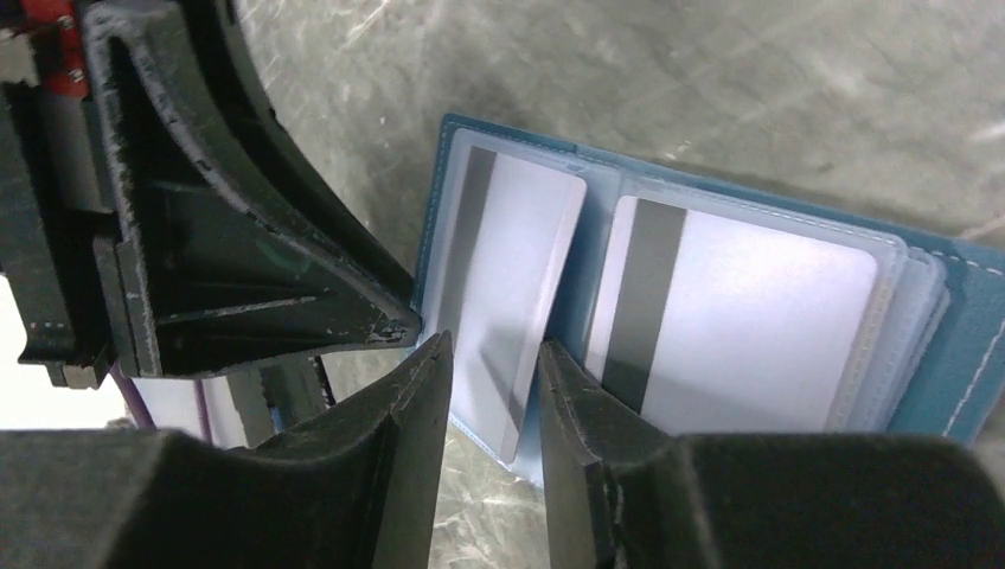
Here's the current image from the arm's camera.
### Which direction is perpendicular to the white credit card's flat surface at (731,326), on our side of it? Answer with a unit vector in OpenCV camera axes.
[-0.69, 0.05, -0.72]

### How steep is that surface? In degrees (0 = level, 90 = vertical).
2 deg

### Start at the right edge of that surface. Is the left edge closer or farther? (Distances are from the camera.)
Farther

